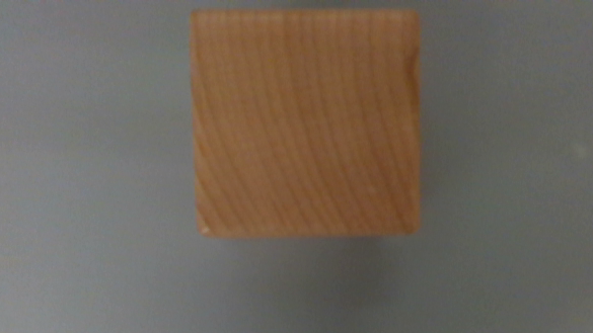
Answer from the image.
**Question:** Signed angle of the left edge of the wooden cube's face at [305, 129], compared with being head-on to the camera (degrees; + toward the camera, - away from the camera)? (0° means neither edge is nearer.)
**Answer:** 1

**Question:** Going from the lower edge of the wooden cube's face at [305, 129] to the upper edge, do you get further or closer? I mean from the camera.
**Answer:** further

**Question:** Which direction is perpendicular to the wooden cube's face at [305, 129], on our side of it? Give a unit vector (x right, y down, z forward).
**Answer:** x=0.00, y=-0.09, z=-1.00

